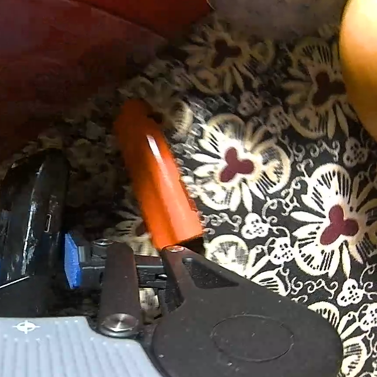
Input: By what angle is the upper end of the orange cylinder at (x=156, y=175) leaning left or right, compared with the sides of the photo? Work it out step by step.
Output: Ends: upper (x=127, y=100); lower (x=180, y=252)
Result: left by 19 degrees
